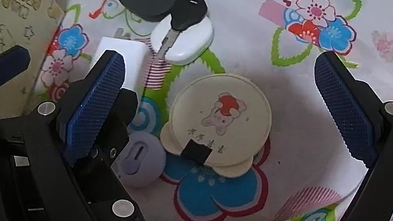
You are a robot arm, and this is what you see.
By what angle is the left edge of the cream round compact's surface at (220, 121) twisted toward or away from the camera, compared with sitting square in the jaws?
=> Away by 5 degrees
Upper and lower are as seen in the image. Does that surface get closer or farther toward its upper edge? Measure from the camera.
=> Farther
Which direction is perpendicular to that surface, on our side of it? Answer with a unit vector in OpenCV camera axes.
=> (-0.16, -0.31, -0.94)
